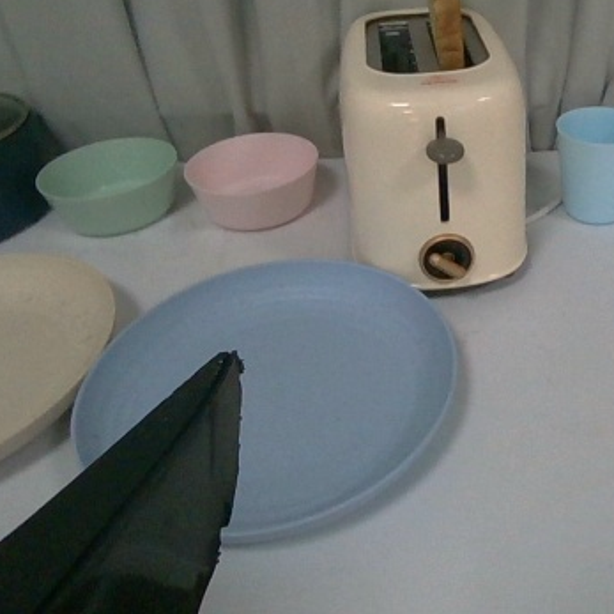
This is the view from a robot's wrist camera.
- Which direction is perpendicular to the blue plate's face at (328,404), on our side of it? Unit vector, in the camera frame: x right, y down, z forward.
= x=-0.15, y=-0.78, z=-0.61
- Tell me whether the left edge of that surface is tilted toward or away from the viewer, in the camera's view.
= Away
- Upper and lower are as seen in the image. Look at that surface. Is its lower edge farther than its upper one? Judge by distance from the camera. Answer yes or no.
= No
